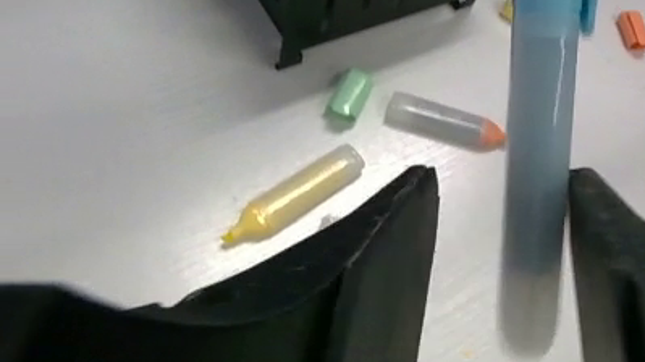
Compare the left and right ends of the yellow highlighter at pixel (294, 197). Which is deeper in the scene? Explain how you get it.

Ends: right (360, 155); left (224, 243)
Axis, left to right (right, down, forward): [0.78, -0.52, 0.34]
Result: right

